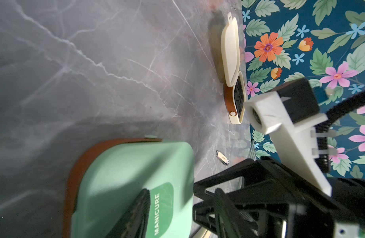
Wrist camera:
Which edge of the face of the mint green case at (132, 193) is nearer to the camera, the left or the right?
Left.

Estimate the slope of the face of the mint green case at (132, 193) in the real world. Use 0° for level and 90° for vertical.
4°.

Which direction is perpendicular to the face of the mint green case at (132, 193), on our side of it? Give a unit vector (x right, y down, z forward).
x=0.78, y=-0.05, z=-0.63

